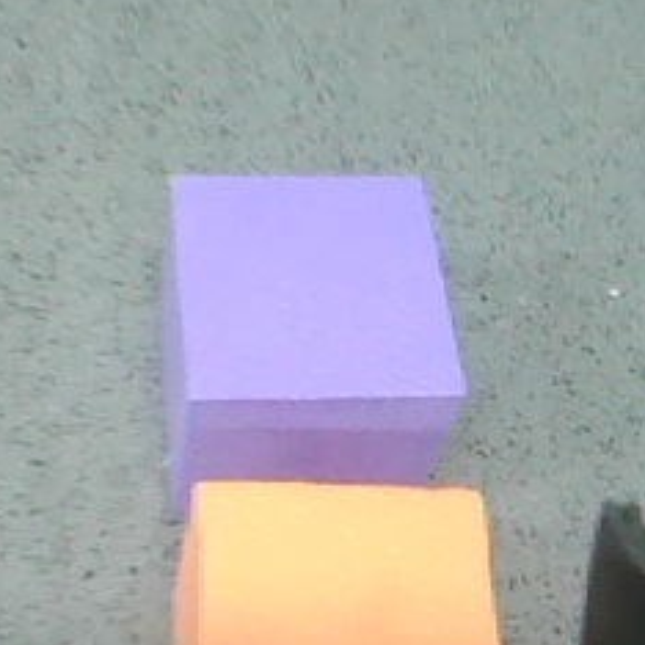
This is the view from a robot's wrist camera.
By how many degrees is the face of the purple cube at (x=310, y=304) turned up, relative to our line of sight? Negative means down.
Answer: 34
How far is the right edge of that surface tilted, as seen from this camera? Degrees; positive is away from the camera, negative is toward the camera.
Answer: 10
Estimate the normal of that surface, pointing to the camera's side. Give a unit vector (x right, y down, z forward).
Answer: x=0.15, y=-0.55, z=-0.83
